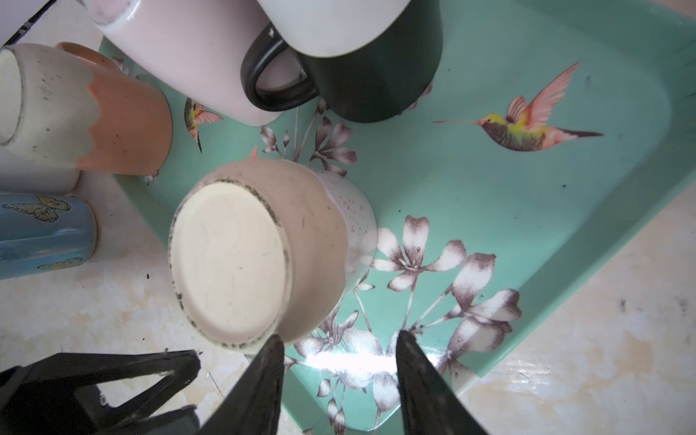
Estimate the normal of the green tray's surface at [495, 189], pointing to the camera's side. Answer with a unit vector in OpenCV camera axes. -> (-0.33, 0.06, -0.94)
